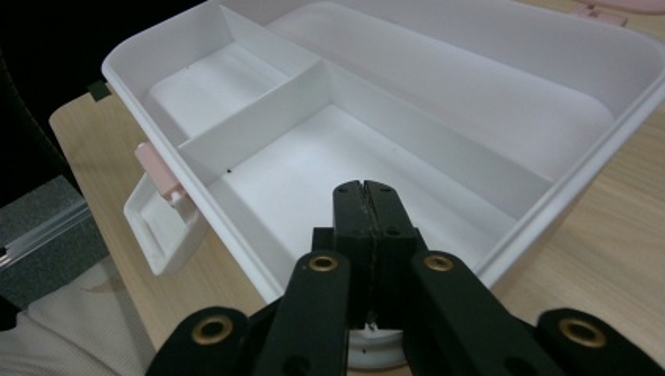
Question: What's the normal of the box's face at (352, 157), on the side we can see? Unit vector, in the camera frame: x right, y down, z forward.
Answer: x=-0.17, y=-0.60, z=-0.78

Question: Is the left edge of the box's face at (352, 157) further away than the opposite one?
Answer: Yep

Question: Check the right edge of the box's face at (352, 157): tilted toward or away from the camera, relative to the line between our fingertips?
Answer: Toward the camera

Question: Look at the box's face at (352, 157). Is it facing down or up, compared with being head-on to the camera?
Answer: Up

